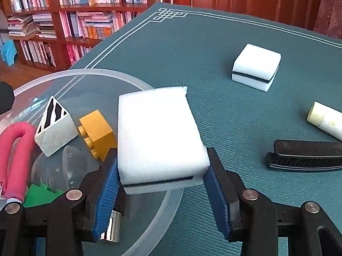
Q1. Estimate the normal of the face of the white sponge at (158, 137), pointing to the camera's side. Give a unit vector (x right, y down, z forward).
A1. [-0.02, -0.57, -0.82]

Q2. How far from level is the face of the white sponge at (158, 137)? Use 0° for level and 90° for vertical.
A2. 6 deg

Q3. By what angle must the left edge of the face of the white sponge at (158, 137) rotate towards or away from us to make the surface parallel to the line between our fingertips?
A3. Turn it 3 deg towards us

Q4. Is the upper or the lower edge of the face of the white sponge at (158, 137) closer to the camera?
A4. Lower

